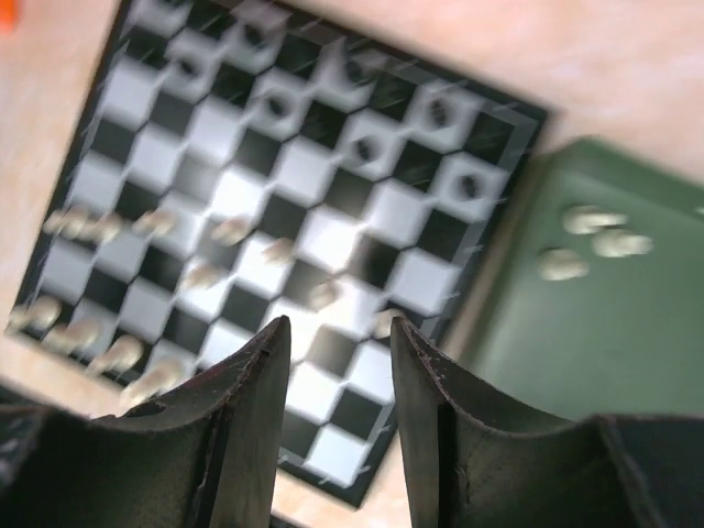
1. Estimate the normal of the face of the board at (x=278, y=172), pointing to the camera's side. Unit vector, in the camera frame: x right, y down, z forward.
[-0.12, 0.09, -0.99]
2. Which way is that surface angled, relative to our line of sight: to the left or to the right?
to the left
